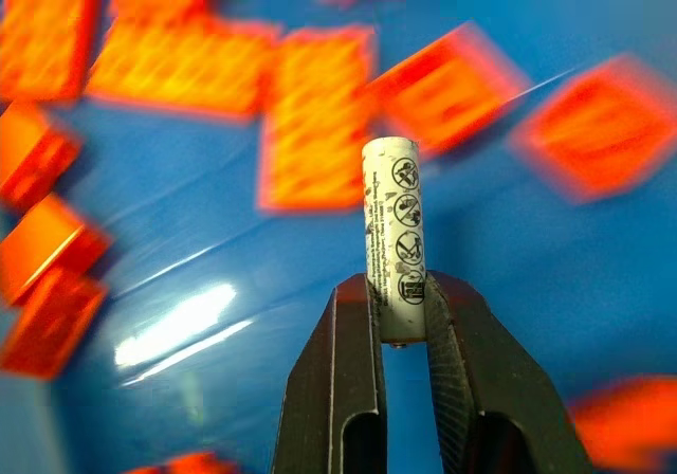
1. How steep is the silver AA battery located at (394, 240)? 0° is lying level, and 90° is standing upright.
2 degrees.
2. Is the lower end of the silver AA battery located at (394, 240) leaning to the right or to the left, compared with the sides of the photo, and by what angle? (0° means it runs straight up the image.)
4 degrees right.
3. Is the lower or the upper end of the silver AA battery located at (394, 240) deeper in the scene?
Upper.
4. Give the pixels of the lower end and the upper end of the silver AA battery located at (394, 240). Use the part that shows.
(401, 343) and (388, 137)
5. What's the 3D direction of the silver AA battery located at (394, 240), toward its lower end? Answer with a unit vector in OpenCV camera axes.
x=0.04, y=0.97, z=-0.24
